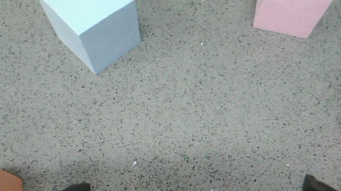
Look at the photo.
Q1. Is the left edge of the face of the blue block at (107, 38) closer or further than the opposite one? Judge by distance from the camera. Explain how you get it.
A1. Normal (right, down, forward): (0.68, 0.65, -0.33)
Result: closer

